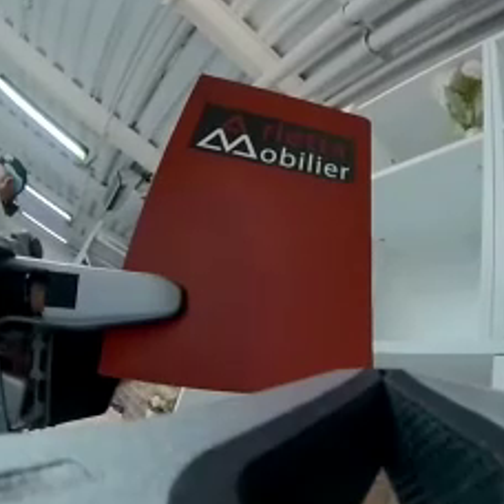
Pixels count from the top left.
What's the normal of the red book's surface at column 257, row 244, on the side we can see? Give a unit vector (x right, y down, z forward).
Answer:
[0.07, -0.32, -0.94]
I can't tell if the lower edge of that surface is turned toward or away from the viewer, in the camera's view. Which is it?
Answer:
toward the viewer
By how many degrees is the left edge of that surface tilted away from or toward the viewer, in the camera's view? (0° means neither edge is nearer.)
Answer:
5° toward the viewer
